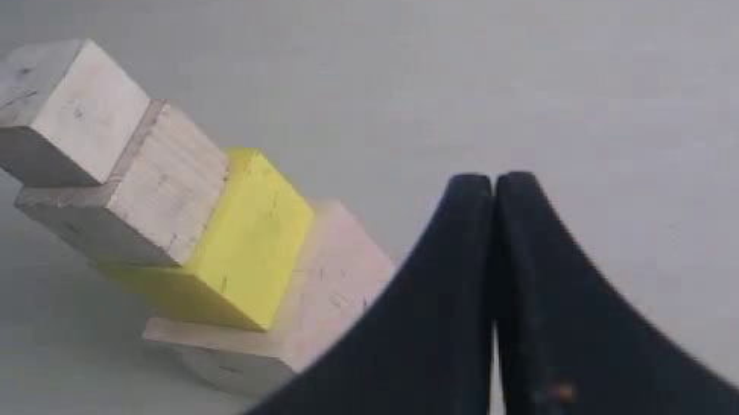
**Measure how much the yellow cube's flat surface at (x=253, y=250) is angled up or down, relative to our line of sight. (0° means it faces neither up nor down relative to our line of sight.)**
down by 4°

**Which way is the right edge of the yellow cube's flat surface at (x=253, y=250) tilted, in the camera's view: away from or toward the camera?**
away

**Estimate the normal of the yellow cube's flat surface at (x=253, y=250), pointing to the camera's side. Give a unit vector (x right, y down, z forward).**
[0.87, 0.01, -0.50]

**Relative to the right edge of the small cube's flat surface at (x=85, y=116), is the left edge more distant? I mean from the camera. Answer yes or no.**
no

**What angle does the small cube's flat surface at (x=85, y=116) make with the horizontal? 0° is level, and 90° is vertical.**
88°

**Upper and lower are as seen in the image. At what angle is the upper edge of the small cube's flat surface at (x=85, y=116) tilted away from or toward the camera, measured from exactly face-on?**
away by 6°

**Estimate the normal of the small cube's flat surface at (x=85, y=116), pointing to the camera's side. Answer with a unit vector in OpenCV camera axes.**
[0.87, -0.03, -0.49]

